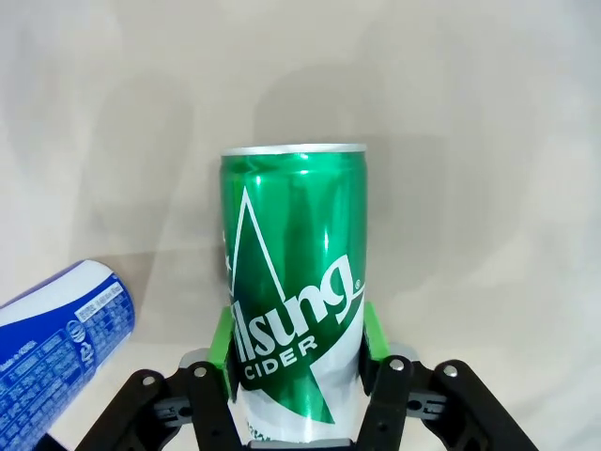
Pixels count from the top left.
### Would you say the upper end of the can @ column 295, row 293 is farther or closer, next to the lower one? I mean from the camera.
Closer.

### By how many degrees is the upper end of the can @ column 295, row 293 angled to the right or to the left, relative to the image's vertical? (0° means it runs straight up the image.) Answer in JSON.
{"direction": "left", "degrees": 1}

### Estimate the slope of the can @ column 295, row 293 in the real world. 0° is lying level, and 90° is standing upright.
1 degree.

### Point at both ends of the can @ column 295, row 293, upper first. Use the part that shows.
column 293, row 144 and column 298, row 441

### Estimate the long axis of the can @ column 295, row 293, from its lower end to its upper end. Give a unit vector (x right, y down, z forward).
[-0.01, -0.98, -0.20]

